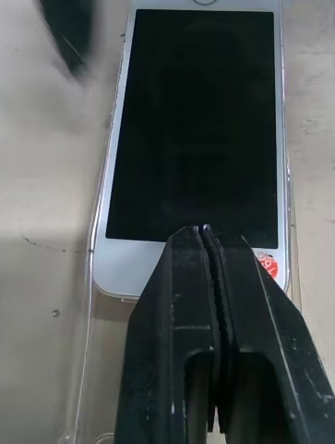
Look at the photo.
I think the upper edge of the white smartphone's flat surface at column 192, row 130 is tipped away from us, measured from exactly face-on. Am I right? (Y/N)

Y

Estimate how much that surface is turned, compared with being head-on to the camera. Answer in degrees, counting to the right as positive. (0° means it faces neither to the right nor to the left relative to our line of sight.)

0

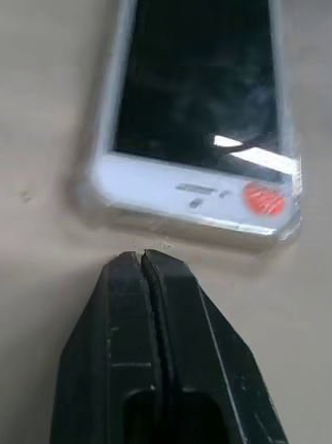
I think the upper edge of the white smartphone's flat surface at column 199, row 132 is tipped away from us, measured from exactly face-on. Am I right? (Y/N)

Y

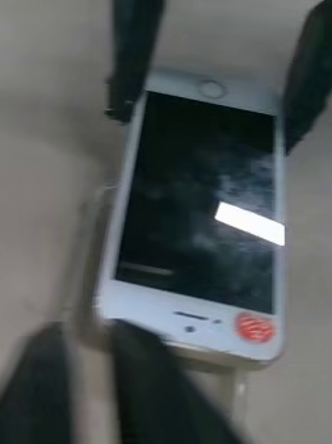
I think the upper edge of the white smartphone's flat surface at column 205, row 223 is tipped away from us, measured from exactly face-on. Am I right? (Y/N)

Y

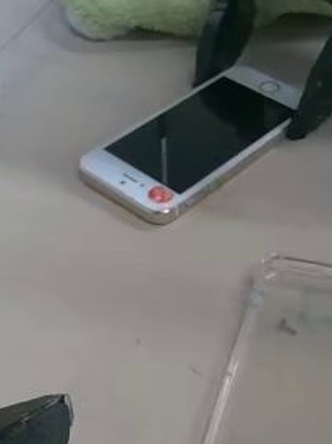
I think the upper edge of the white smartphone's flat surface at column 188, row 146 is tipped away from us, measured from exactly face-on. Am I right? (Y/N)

Y

